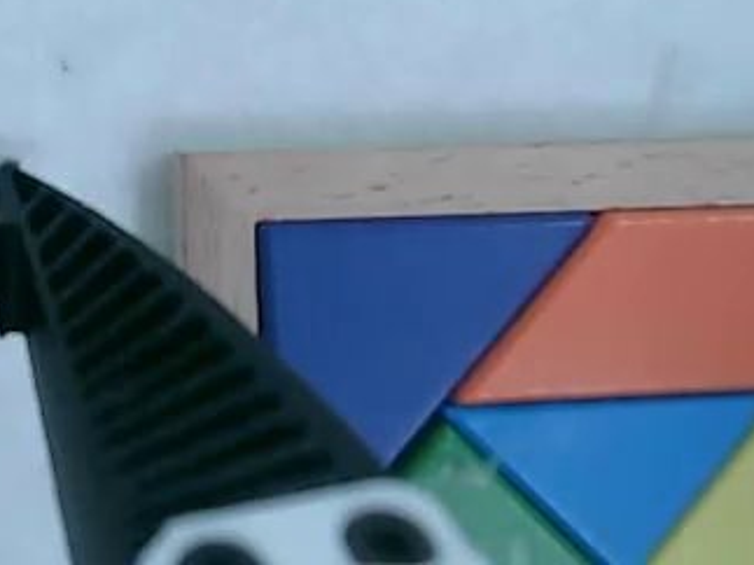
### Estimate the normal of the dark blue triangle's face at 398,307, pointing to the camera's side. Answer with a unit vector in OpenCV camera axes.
[0.31, 0.14, -0.94]

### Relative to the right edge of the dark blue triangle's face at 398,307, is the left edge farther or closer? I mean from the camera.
closer

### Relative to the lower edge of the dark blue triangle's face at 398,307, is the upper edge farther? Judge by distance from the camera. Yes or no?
no

